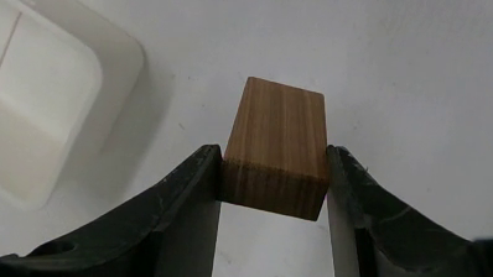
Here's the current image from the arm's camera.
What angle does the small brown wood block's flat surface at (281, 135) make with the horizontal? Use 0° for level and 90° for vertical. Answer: 78 degrees
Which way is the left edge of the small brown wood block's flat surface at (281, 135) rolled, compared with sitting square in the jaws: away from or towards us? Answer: Towards
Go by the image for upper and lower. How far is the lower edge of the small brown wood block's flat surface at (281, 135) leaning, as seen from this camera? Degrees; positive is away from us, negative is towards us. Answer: -59
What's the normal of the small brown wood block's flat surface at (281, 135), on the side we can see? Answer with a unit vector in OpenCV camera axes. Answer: [0.16, -0.84, -0.52]
